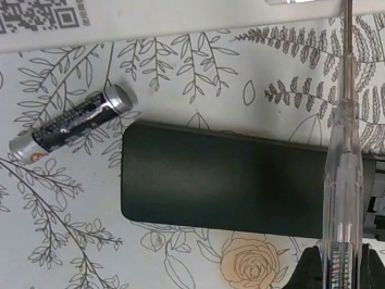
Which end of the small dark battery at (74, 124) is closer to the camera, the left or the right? right
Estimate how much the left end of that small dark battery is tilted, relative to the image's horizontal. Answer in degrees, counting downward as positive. 29
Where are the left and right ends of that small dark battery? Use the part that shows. (14, 156) and (127, 94)
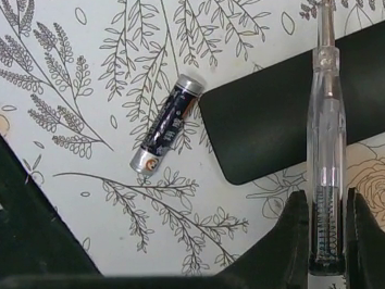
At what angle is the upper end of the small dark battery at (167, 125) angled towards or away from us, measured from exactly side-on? 14 degrees towards
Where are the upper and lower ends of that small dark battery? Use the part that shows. (194, 79) and (139, 173)
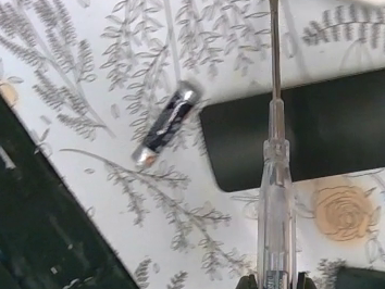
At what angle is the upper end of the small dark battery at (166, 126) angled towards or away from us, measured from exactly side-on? 21 degrees towards
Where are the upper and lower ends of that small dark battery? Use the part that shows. (194, 85) and (139, 167)
